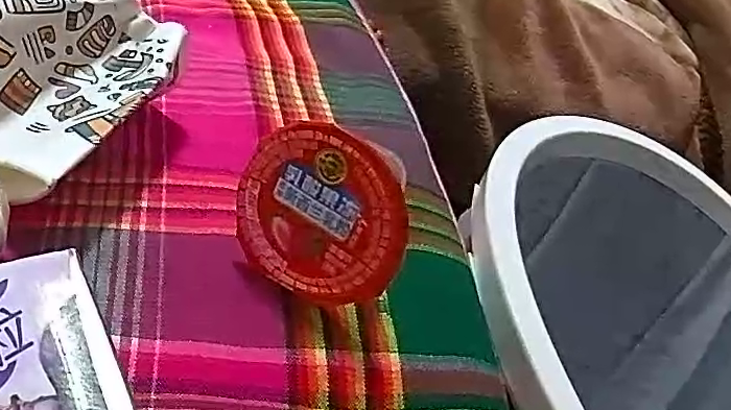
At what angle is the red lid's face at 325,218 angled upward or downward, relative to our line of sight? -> down by 15°
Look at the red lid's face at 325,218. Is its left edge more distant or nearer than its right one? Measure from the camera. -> more distant
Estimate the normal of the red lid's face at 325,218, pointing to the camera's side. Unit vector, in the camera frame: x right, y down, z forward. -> [-0.31, 0.21, -0.93]
